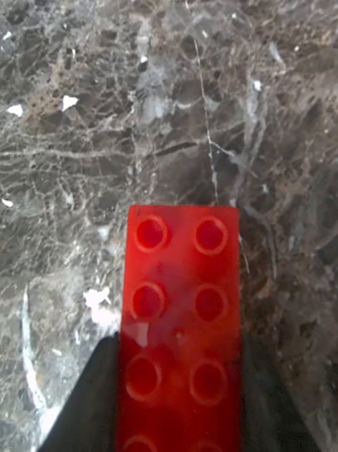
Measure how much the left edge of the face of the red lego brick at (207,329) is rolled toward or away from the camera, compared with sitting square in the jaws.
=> away from the camera by 5°
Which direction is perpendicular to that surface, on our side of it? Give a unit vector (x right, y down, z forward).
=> [-0.10, -0.16, -0.98]
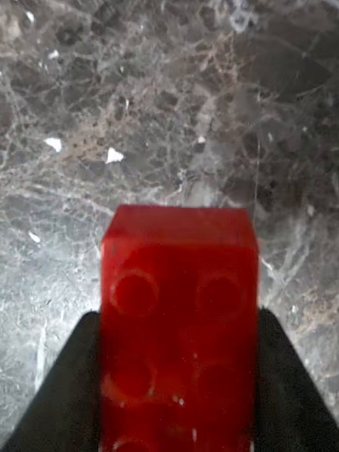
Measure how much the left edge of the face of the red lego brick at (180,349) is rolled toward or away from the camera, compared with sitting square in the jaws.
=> away from the camera by 2°
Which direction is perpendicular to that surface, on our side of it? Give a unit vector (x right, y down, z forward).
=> [-0.05, 0.21, -0.98]
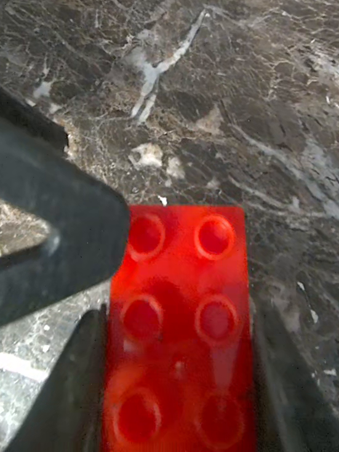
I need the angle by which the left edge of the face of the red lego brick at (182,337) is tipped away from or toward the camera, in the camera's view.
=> toward the camera by 3°
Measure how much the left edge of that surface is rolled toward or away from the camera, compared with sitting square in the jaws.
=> toward the camera by 2°
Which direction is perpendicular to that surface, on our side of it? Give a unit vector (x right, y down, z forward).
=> [0.02, -0.27, -0.96]
